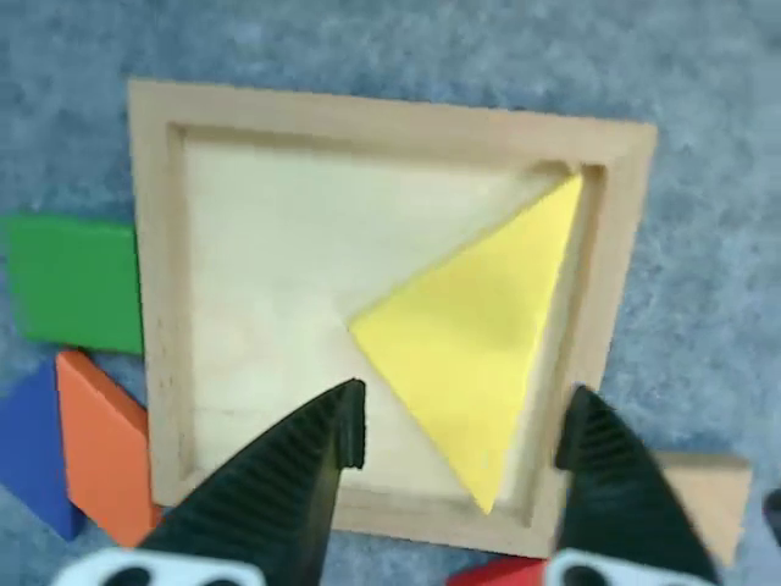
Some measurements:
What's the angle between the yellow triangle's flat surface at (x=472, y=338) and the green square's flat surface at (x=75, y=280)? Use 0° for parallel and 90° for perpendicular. 1°
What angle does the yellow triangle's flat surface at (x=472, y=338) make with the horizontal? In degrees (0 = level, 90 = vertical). 2°
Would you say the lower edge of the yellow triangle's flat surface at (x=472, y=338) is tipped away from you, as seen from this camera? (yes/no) yes
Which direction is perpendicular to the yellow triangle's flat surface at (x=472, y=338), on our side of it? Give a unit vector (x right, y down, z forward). [-0.10, 0.32, -0.94]
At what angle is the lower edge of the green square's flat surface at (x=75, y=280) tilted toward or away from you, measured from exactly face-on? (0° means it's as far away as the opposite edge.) away from me by 20°
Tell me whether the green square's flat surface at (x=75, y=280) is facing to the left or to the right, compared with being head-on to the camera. to the left
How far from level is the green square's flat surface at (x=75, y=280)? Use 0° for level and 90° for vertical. 1°
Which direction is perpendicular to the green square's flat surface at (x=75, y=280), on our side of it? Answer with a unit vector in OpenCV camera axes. [-0.08, 0.31, -0.95]
